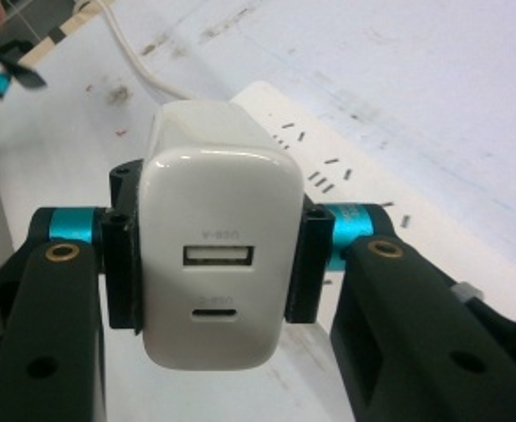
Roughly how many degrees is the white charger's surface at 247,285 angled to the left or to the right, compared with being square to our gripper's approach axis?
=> 0°
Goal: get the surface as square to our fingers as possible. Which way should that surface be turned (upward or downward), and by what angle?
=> turn it 5° up
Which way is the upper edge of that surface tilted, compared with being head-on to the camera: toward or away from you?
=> toward
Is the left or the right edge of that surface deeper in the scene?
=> right
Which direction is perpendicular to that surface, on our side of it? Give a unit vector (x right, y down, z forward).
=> x=0.21, y=0.40, z=-0.89
